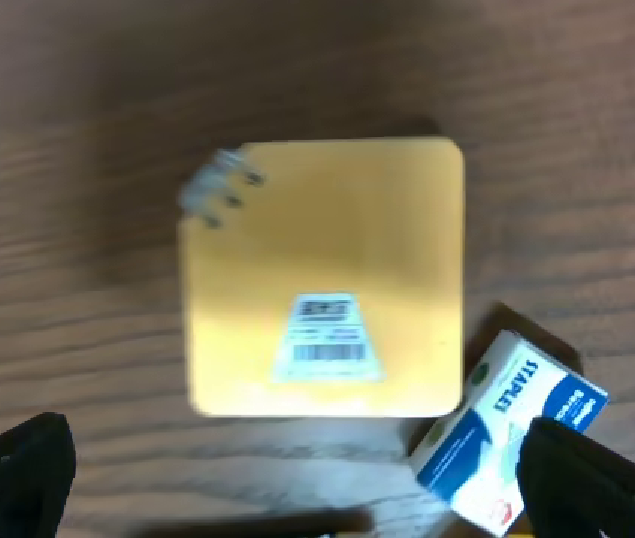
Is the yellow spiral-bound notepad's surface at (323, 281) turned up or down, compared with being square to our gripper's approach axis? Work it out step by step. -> Normal (right, down, forward): (-0.02, 0.15, -0.99)
Fingers: (-0.04, -0.44, 0.90)
Result: up
